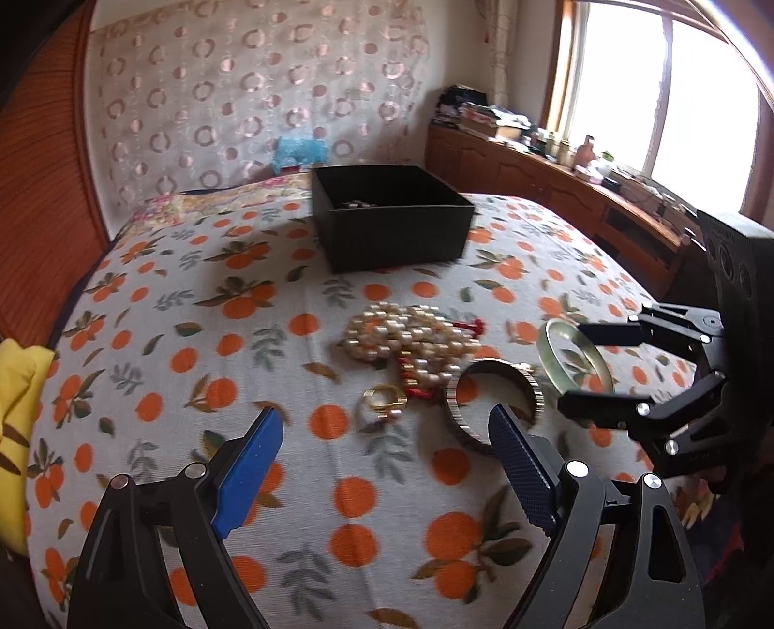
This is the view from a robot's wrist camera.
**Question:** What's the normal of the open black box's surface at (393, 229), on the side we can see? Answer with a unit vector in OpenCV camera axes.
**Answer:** (0.33, 0.68, -0.65)

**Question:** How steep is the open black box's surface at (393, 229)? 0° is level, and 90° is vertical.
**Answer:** 88 degrees

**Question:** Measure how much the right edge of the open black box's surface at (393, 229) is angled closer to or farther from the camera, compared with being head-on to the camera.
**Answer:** 23 degrees farther from the camera

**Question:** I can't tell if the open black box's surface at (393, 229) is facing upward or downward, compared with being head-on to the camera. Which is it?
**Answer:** downward

